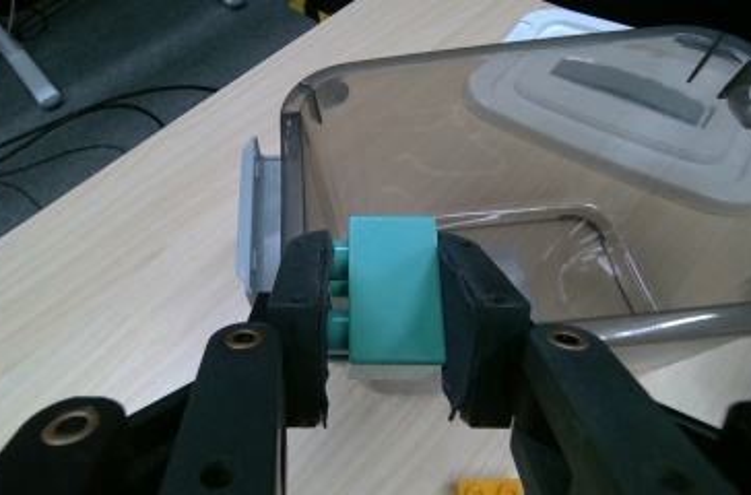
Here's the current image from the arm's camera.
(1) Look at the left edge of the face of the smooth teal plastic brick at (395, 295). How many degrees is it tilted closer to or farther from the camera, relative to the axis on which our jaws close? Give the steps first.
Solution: Normal (right, down, forward): [0.05, -0.47, -0.88]
Line between the fingertips: [1.00, 0.00, 0.08]
Result: farther by 1°
